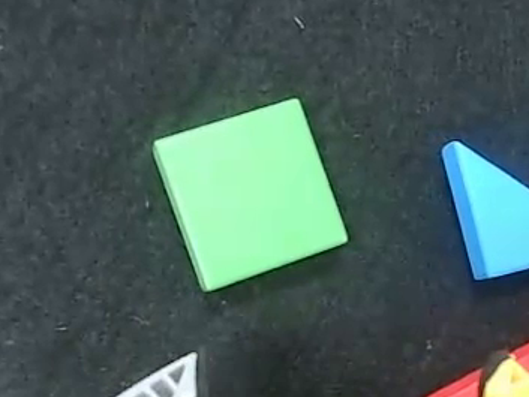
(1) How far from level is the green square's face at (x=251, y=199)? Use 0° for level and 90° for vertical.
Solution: 1°
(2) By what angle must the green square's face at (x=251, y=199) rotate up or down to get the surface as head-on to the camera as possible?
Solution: turn it down by 11°
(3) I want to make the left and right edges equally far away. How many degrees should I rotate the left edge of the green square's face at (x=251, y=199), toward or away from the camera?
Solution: turn it away from the camera by 11°
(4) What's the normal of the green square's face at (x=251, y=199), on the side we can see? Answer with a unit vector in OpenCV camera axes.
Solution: [0.21, -0.18, -0.96]
